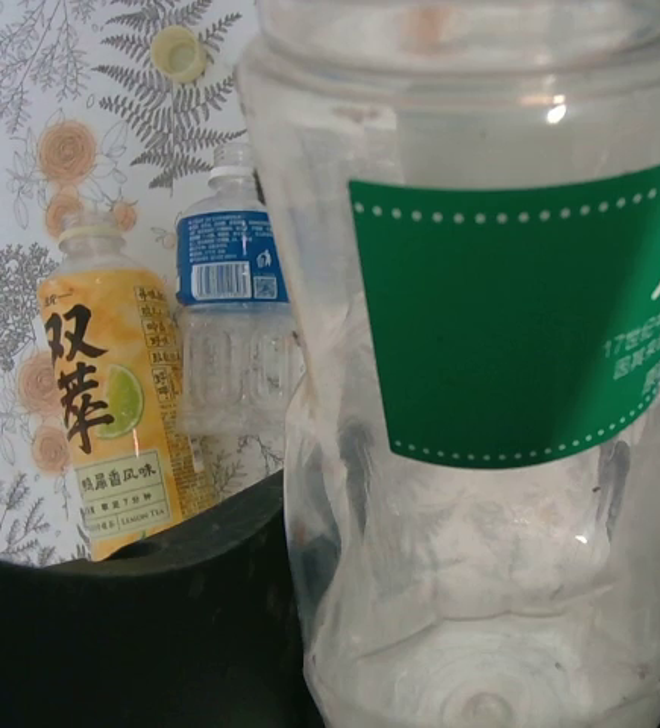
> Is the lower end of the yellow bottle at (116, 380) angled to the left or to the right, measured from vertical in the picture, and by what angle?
to the right by 13 degrees
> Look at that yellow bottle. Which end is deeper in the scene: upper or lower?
the upper end
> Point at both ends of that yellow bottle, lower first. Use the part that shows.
(153, 542) and (79, 211)
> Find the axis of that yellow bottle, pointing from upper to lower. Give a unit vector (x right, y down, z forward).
x=0.23, y=0.97, z=-0.12
